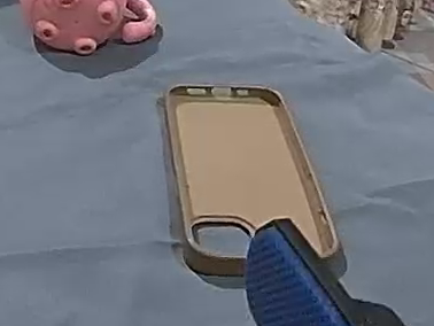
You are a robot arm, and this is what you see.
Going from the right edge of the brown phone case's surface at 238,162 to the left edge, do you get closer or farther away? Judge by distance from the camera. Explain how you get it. Normal (right, down, forward): [0.15, -0.79, -0.60]
Result: closer
